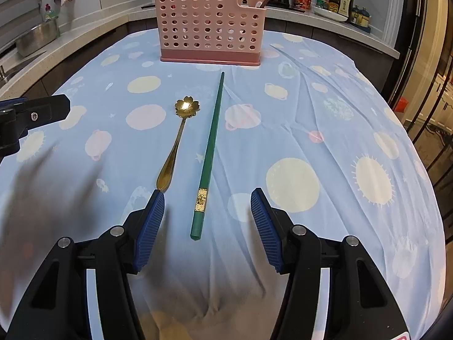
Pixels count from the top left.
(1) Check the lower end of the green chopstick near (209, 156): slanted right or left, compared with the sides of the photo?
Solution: left
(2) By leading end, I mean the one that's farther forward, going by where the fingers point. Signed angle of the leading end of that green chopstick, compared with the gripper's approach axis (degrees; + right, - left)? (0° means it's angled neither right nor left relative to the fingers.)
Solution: 9
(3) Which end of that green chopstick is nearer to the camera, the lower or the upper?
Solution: the lower end
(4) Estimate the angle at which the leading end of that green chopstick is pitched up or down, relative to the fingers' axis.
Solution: 33° up
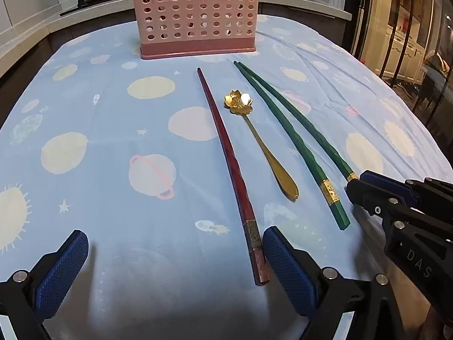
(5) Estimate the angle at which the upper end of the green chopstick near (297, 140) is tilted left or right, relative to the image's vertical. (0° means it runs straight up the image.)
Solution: 34° left
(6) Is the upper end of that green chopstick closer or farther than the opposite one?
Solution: farther
